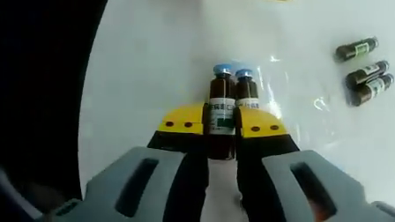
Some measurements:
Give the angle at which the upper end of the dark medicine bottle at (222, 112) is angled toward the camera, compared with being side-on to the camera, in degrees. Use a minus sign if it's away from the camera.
-22
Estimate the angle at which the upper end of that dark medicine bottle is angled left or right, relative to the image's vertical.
0°
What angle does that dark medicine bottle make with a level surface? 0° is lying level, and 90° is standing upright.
9°
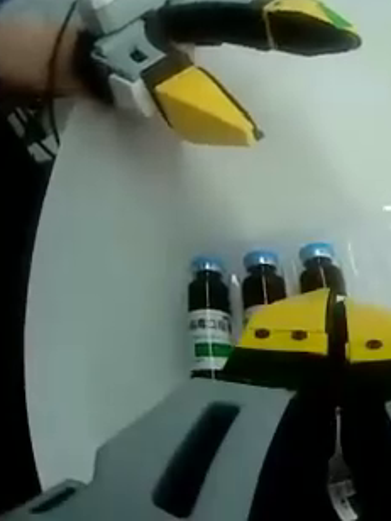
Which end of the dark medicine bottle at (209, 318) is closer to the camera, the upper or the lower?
the lower end
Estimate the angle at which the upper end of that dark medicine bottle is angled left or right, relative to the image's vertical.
left by 1°
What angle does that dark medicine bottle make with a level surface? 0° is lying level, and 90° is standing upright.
6°
